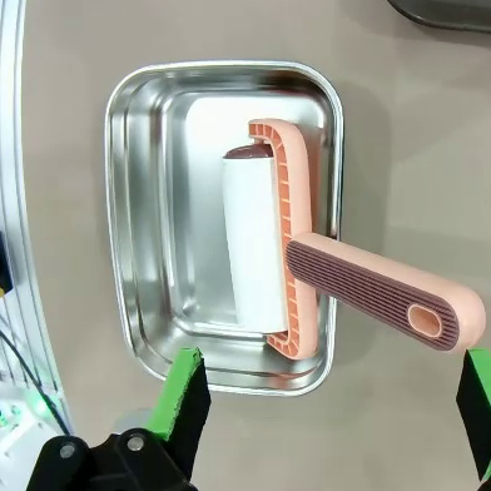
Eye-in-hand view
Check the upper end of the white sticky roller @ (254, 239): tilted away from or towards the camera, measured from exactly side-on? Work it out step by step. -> Ends: upper (249, 145); lower (261, 333)
Axis, lower to upper (right, down, forward): [-0.07, -0.97, -0.25]
Result: towards
